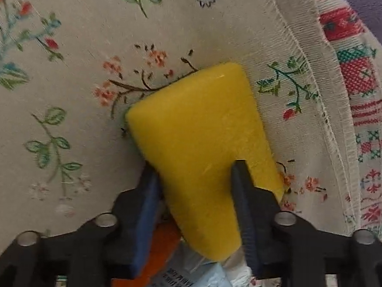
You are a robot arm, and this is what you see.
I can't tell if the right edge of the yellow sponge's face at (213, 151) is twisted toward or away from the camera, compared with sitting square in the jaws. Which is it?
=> away
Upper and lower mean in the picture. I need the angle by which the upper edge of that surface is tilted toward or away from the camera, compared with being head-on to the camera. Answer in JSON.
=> {"direction": "toward", "degrees": 13}
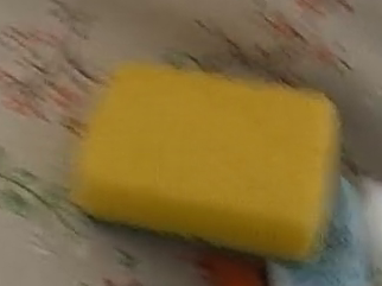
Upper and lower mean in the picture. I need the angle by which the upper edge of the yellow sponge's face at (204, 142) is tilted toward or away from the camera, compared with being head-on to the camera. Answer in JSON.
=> {"direction": "away", "degrees": 33}
